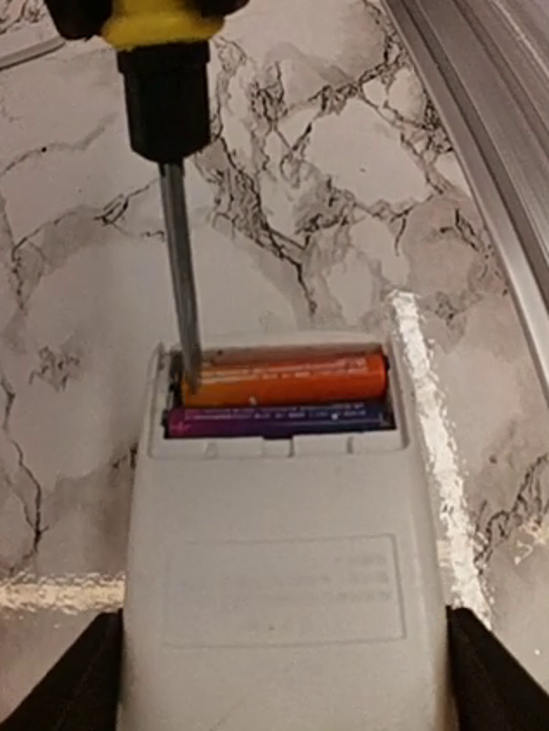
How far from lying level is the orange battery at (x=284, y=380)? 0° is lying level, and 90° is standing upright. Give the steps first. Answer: Ends: right (x=386, y=373); left (x=181, y=387)
Axis, left to right (right, down, forward): x=1.00, y=-0.06, z=0.01
Up: x=-0.02, y=-0.41, z=-0.91
Result: 0 degrees
